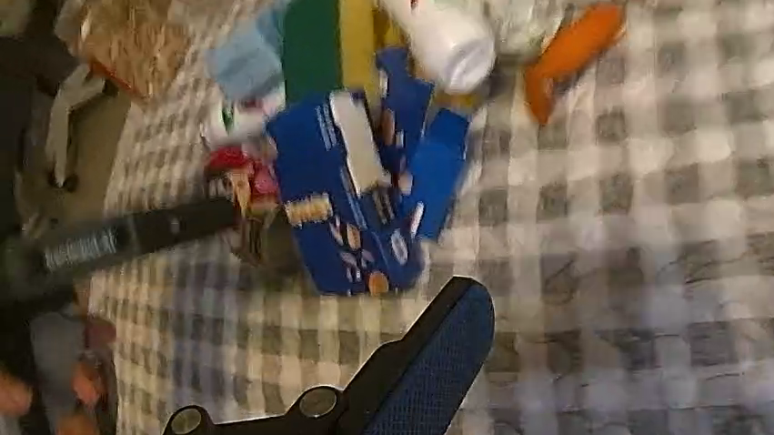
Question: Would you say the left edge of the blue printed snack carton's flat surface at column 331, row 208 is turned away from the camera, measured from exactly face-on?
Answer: yep

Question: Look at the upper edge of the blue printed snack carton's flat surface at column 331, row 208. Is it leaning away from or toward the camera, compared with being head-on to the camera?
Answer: toward

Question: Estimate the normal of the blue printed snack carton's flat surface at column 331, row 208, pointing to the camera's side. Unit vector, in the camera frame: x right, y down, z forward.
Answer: (-0.60, 0.36, -0.72)

